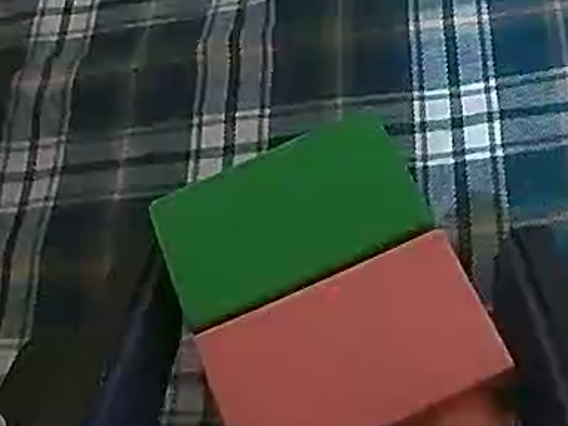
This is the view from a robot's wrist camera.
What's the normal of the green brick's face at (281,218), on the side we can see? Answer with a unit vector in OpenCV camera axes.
(-0.22, -0.45, -0.86)
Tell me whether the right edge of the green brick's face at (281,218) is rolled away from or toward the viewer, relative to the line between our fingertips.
Toward
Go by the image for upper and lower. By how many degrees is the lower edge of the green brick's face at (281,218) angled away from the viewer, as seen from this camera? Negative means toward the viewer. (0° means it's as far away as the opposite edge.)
-27
